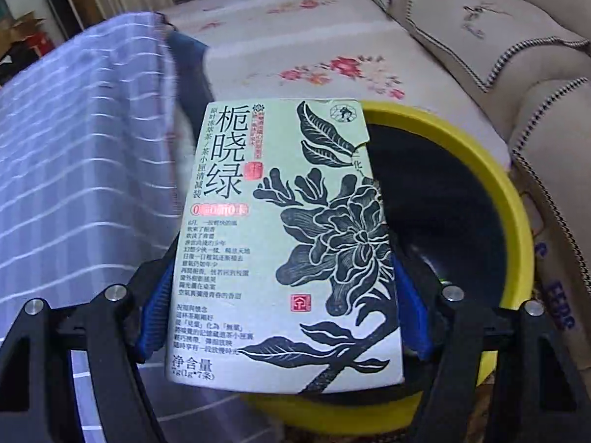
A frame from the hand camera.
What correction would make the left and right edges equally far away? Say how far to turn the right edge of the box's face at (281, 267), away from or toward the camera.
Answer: turn it 1° toward the camera
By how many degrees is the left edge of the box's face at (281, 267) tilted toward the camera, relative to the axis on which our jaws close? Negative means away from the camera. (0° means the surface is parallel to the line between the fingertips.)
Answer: 2
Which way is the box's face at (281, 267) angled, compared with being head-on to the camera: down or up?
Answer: up
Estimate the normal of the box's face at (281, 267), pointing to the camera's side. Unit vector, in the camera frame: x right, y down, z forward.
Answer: (0.06, -0.40, -0.91)
